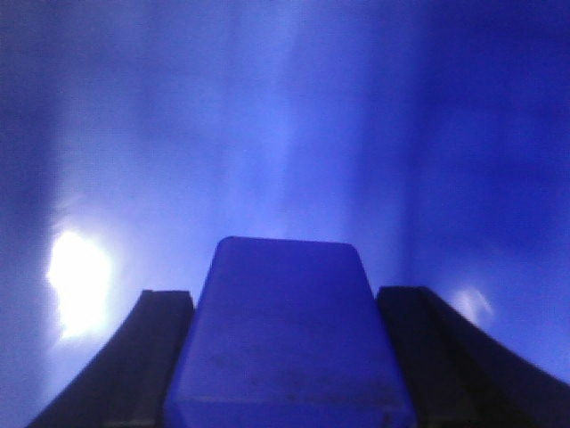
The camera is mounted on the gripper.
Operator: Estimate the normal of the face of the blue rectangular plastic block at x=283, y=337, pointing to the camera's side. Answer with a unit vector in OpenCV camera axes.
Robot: x=0.03, y=-0.90, z=-0.44
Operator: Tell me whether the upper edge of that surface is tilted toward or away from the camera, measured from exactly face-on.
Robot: Away from the camera
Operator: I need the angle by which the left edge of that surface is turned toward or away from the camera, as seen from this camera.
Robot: 3 degrees toward the camera
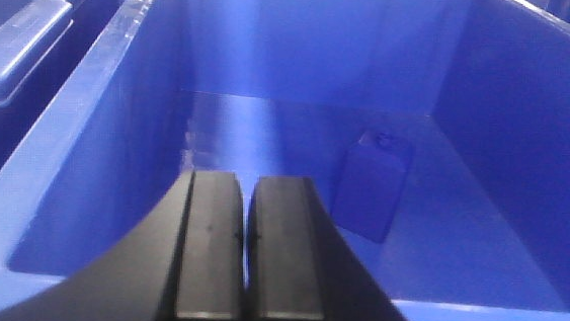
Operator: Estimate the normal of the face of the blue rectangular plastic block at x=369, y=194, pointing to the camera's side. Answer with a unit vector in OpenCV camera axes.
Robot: x=-0.34, y=0.52, z=-0.78
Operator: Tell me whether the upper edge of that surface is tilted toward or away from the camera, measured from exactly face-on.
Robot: Toward the camera
